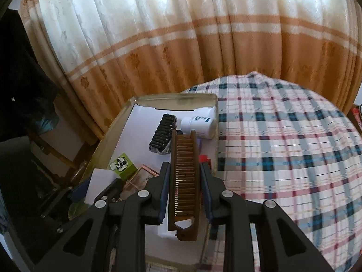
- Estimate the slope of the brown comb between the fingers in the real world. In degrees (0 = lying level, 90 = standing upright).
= 10 degrees
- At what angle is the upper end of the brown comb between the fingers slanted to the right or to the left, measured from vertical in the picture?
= 0 degrees
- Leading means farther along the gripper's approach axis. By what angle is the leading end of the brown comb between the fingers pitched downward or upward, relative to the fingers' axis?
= 41 degrees up
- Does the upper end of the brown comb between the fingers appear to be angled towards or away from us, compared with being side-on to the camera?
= Away
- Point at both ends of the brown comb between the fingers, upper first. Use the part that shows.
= x=184, y=129 and x=183, y=241
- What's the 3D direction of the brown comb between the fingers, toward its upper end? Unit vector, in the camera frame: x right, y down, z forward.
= [0.02, -0.86, 0.51]
